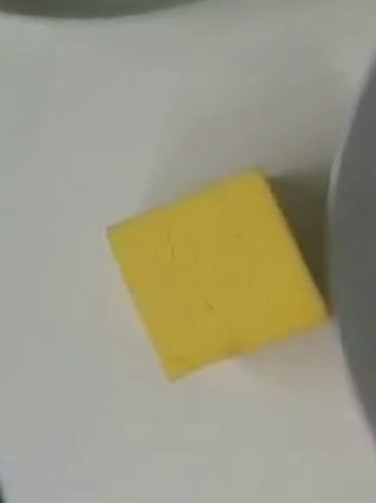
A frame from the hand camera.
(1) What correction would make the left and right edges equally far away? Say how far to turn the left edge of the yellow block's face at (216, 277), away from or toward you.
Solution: Turn it 6° toward me.
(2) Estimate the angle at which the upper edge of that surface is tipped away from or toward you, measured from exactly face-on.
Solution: 1° away.
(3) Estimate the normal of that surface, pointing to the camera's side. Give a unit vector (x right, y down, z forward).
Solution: x=-0.12, y=-0.02, z=-0.99
